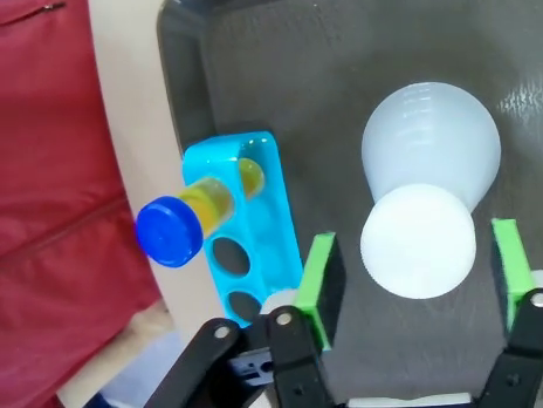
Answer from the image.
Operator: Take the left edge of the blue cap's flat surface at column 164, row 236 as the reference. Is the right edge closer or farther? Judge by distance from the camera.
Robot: closer
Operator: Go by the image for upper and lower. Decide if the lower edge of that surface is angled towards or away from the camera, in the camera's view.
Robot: away
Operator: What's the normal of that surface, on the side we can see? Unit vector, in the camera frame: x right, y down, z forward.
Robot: (-0.19, 0.30, -0.94)
